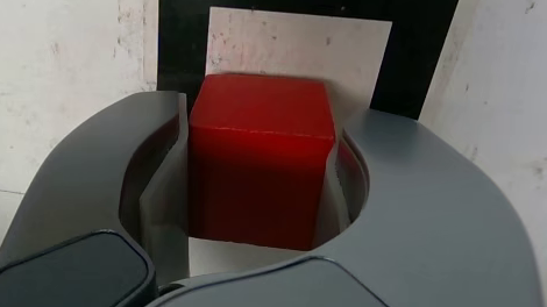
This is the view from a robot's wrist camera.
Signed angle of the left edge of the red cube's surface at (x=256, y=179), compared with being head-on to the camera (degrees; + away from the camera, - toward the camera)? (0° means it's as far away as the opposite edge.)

3

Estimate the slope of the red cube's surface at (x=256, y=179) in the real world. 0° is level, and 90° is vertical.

11°

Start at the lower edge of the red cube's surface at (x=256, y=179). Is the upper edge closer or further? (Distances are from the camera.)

closer

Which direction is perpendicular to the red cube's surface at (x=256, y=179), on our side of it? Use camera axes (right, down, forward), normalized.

[-0.01, 0.33, -0.94]

